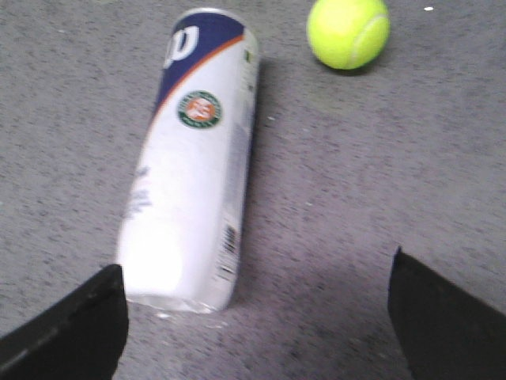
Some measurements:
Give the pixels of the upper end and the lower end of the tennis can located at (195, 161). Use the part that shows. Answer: (223, 10) and (167, 310)
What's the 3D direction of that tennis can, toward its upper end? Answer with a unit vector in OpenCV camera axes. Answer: (0.10, -0.91, 0.40)
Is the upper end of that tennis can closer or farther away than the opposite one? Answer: farther away
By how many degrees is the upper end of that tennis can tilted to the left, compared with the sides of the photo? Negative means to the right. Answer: -10
